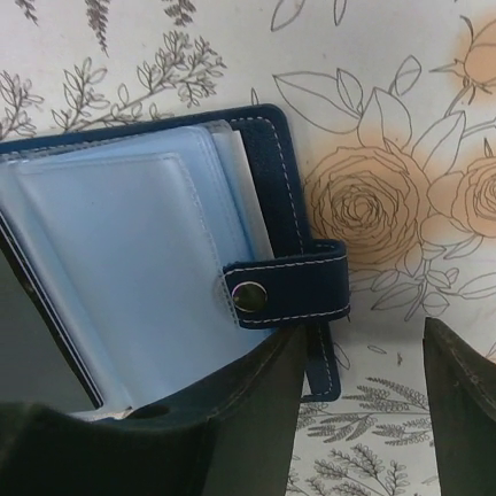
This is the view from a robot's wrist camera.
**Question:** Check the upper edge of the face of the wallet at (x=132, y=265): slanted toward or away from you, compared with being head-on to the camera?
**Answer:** toward

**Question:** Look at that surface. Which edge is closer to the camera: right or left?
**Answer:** right

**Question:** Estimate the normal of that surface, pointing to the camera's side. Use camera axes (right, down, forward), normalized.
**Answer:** (-0.26, 0.41, -0.87)

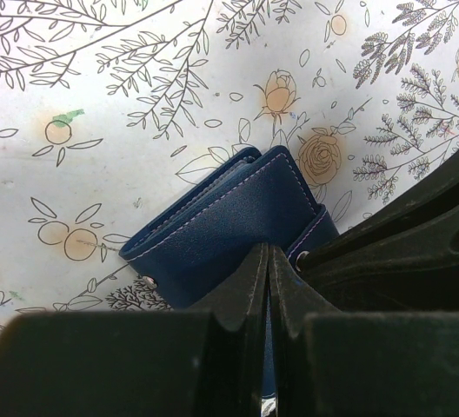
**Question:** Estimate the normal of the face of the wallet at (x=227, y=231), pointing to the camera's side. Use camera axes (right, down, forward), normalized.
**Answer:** (0.33, 0.18, -0.93)

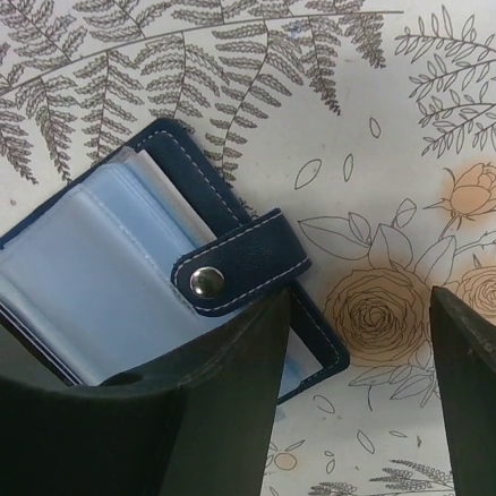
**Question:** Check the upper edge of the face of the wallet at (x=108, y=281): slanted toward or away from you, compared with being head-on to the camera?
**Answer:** toward

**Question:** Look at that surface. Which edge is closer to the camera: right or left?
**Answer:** right

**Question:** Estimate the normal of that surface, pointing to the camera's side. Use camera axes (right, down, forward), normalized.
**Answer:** (-0.27, 0.31, -0.91)

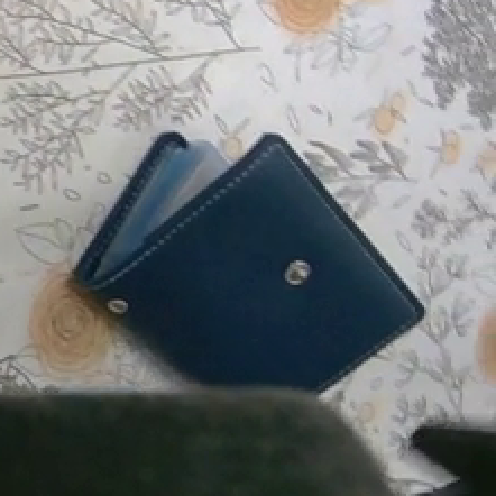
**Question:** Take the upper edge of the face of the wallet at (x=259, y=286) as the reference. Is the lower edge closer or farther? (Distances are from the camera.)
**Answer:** farther

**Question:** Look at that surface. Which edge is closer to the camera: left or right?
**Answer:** left

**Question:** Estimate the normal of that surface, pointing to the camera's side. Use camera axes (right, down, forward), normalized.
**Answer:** (0.50, 0.45, -0.74)

